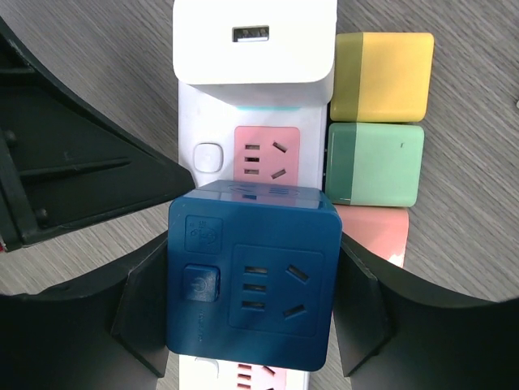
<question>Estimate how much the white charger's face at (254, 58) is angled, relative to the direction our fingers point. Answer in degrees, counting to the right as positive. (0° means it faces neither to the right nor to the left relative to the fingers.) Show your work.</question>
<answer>Normal (right, down, forward): (-0.20, 0.13, -0.97)
Fingers: (0.01, -0.77, 0.64)
Result: -15</answer>
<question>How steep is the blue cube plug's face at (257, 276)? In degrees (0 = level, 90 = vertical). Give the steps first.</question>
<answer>Normal (right, down, forward): (-0.09, 0.14, -0.99)
Up: (-0.23, 0.15, -0.96)
Result: 8°</answer>
